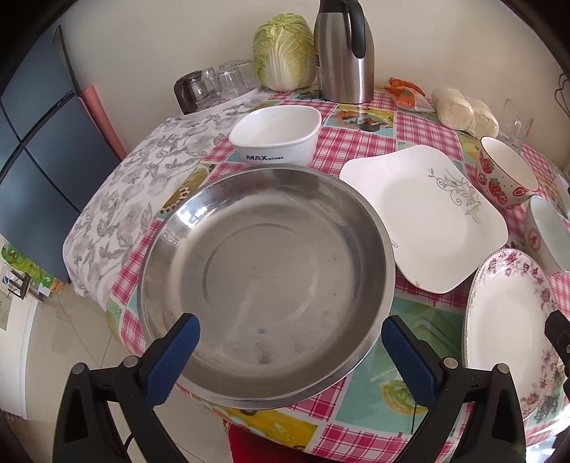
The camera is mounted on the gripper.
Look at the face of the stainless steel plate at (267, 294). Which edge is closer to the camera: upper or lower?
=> The lower edge.
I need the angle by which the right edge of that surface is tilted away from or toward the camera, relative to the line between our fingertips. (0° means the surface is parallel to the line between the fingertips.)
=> 9° toward the camera.
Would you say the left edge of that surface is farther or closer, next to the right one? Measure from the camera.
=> Farther.
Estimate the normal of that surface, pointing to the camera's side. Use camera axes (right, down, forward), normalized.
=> [-0.16, -0.58, -0.80]
